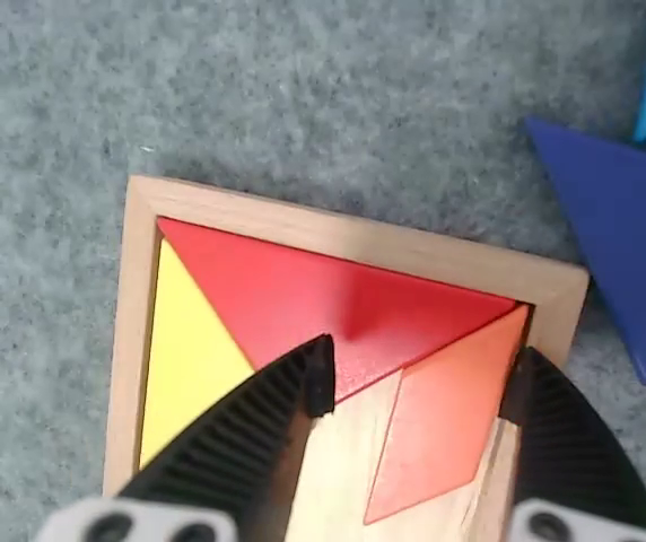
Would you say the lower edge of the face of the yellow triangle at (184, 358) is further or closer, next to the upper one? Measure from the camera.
further
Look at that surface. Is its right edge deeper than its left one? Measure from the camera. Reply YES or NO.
NO
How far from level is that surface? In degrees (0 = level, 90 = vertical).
1°
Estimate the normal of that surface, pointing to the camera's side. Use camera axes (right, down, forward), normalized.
(-0.33, 0.20, -0.92)
